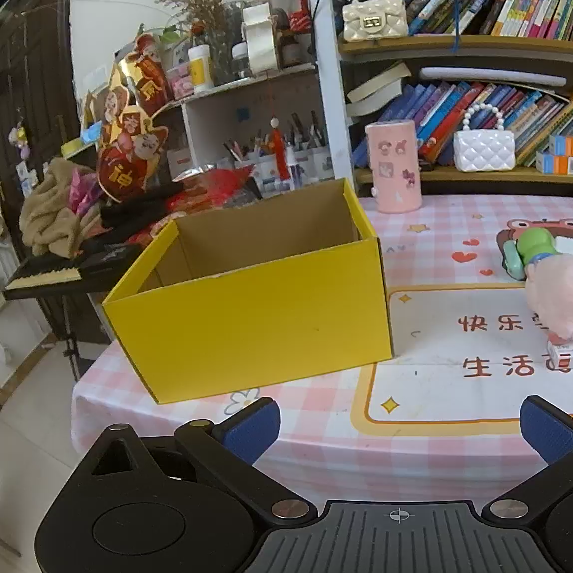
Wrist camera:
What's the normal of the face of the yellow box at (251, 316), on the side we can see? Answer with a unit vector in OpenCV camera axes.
(0.00, 0.47, -0.88)

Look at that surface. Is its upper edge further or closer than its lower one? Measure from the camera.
Closer.

